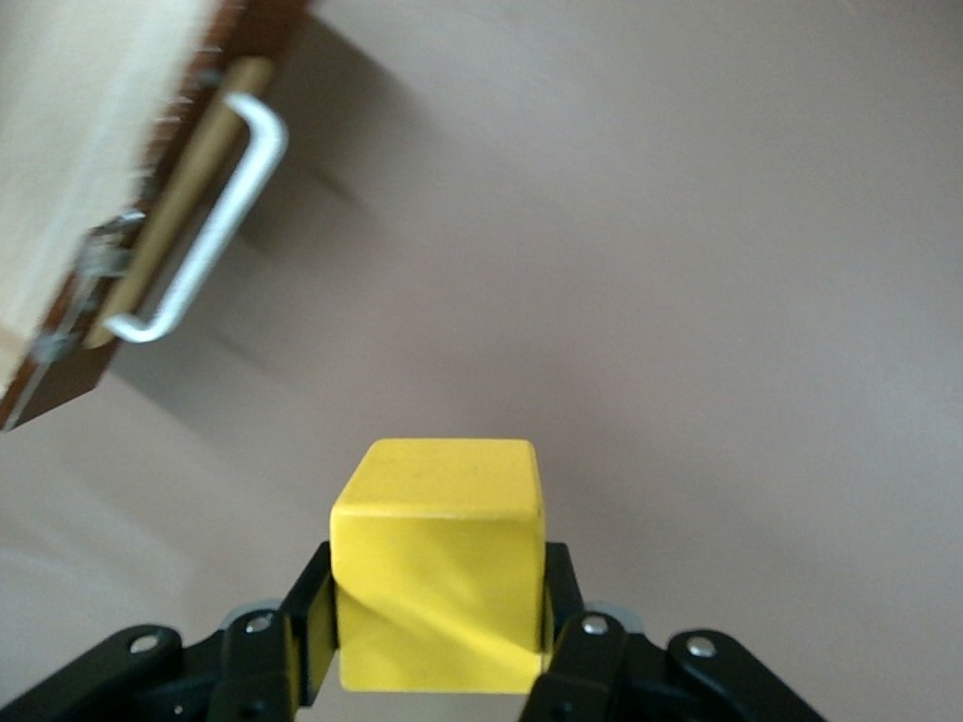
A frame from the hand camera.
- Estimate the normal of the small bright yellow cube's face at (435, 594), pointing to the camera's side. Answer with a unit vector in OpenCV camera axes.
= [-0.01, 0.17, -0.99]
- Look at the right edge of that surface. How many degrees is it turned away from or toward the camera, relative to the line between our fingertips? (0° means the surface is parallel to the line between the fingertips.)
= 1 degree toward the camera.
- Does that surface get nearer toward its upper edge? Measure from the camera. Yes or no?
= Yes.
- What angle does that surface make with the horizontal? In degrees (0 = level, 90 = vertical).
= 8 degrees.
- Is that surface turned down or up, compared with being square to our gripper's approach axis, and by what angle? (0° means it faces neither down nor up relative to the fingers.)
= 3 degrees down.
